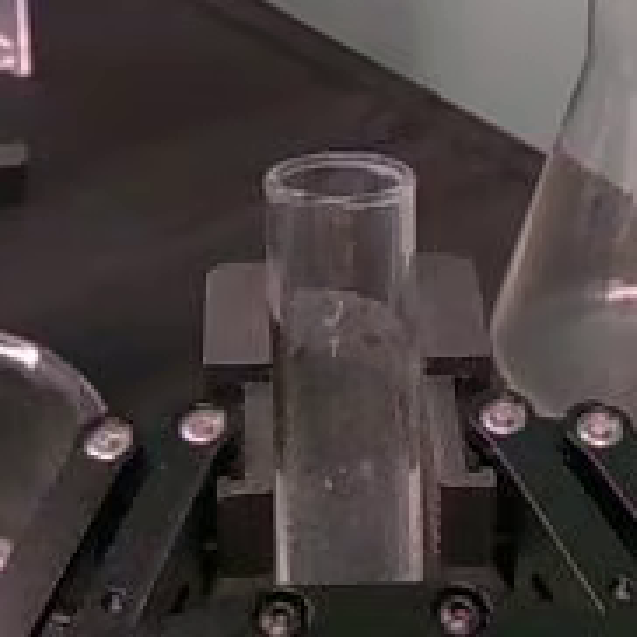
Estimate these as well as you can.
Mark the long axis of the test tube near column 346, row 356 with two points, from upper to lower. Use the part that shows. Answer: column 335, row 152 and column 358, row 581
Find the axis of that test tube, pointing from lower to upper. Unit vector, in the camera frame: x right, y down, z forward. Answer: x=-0.05, y=-0.99, z=-0.14
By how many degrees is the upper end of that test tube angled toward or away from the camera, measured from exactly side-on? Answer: toward by 10°
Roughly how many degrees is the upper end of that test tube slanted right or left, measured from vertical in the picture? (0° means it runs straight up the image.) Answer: left by 3°
